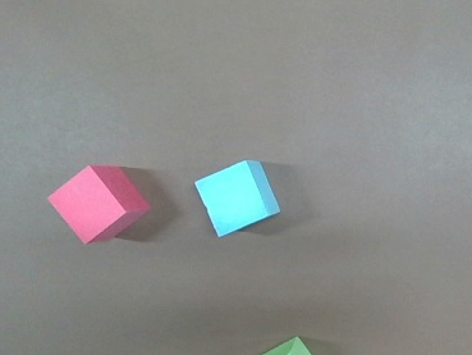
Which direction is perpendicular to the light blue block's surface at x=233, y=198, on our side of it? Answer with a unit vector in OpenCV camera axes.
[-0.30, 0.02, -0.95]
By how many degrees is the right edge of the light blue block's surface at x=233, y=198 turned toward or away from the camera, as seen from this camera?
Toward the camera by 18°.
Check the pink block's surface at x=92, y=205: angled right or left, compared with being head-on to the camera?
Left.
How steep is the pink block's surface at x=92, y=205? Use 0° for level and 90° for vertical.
2°.
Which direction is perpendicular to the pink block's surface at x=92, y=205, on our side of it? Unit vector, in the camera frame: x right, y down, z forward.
[-0.30, 0.04, -0.95]
